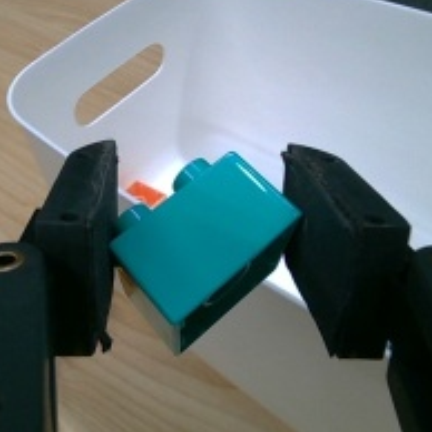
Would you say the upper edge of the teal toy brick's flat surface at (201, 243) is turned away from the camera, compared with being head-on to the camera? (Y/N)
Y

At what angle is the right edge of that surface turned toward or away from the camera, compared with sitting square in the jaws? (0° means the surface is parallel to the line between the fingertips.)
toward by 6 degrees

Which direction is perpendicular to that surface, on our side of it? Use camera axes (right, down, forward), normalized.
(0.01, -0.44, -0.90)

